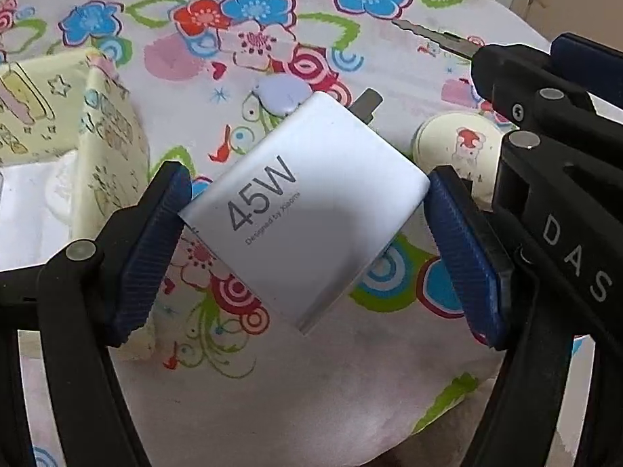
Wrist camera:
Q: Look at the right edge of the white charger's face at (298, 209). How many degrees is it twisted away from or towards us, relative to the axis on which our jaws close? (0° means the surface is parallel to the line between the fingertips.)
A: 6° away from us.
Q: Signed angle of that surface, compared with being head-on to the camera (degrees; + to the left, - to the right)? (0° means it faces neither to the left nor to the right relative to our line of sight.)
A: -6
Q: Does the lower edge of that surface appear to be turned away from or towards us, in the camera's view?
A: Towards us.
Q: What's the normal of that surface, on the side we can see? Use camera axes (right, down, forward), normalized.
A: [0.13, -0.18, -0.97]
